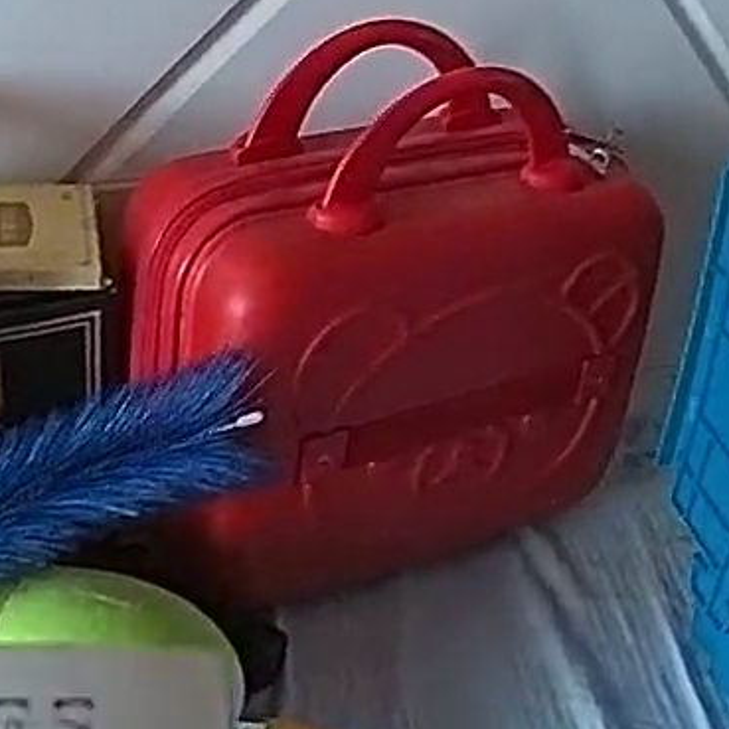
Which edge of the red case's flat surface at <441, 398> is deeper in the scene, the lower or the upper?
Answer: lower
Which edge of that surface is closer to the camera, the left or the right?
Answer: left
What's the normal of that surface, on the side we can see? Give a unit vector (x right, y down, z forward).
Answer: [0.54, 0.49, -0.68]
